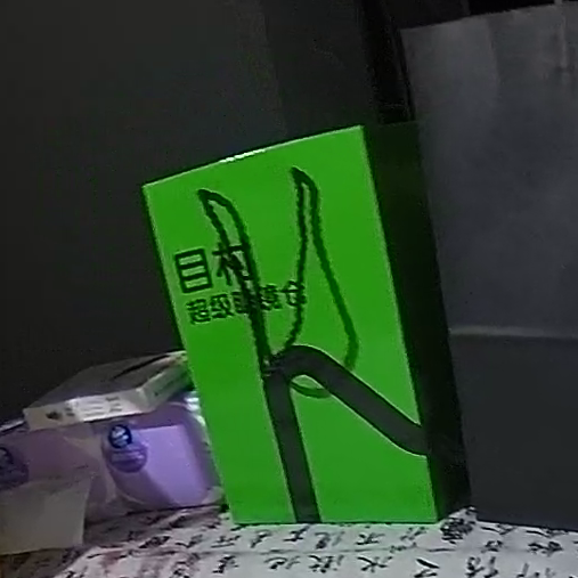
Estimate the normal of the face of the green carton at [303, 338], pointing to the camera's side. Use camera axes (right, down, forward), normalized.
(-0.49, 0.21, -0.85)

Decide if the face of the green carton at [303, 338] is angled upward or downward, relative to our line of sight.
Downward

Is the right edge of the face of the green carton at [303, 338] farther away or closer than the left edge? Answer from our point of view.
Closer

